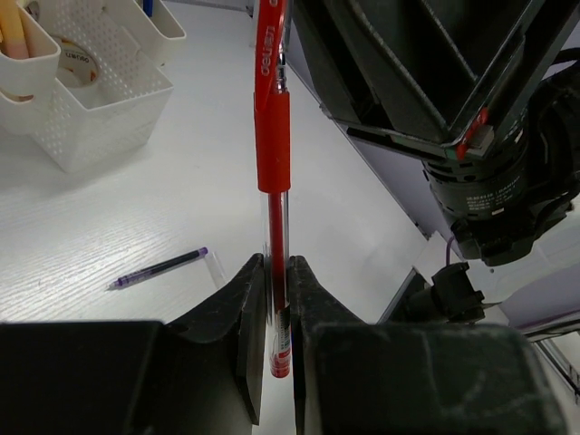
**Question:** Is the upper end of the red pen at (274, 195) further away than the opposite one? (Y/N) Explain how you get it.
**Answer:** Ends: upper (268, 0); lower (280, 377)
Axis, lower to upper (right, down, forward): [-0.01, -0.89, -0.46]
Result: N

